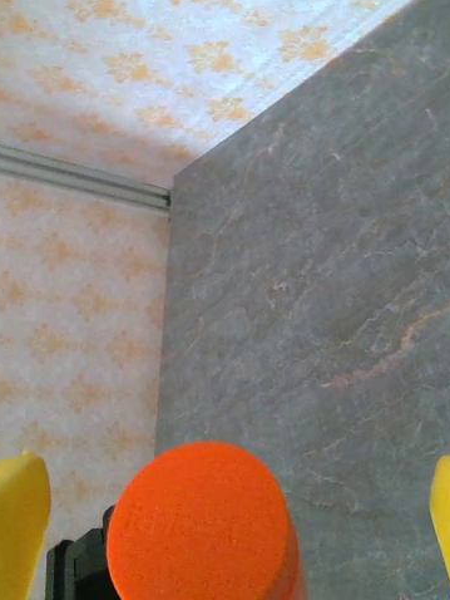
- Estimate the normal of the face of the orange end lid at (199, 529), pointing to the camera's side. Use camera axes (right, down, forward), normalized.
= [-0.12, -0.66, -0.74]
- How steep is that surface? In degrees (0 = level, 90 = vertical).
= 56 degrees
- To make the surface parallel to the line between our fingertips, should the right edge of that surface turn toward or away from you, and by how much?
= turn it 5 degrees away from me
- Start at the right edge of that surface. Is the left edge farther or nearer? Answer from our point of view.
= farther
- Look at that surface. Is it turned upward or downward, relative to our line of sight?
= up
